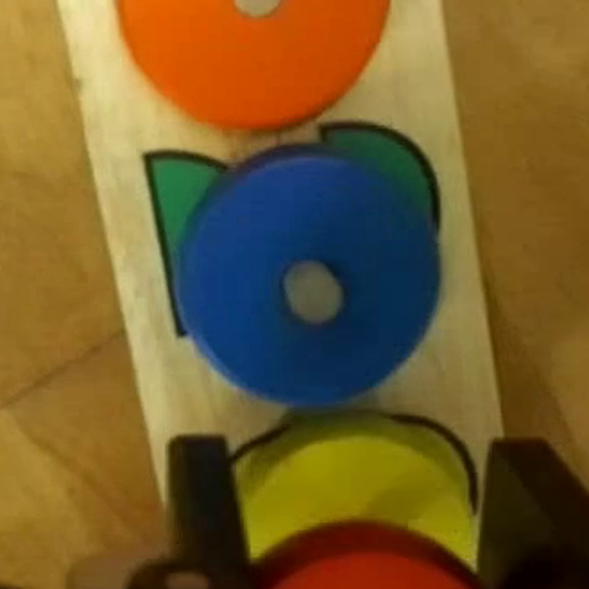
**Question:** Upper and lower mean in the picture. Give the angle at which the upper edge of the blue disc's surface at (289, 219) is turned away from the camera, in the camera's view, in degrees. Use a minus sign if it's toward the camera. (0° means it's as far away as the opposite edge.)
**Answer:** -9

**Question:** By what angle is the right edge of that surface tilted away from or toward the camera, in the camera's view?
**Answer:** away by 3°

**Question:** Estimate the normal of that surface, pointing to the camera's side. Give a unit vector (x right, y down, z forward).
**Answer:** (0.05, 0.22, -0.97)

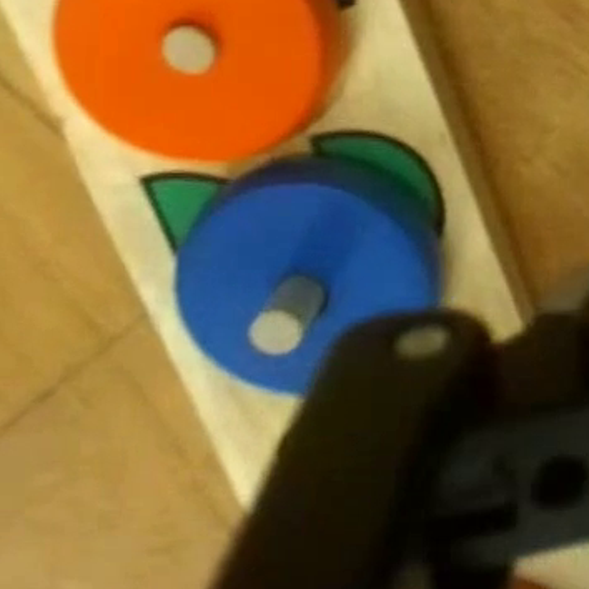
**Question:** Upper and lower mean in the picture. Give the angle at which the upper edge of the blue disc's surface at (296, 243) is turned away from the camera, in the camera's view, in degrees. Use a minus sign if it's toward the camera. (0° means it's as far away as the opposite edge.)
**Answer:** -26

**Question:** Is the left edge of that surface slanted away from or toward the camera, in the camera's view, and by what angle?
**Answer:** away by 18°

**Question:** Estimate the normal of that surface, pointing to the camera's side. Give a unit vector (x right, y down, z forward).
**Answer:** (-0.28, 0.45, -0.85)

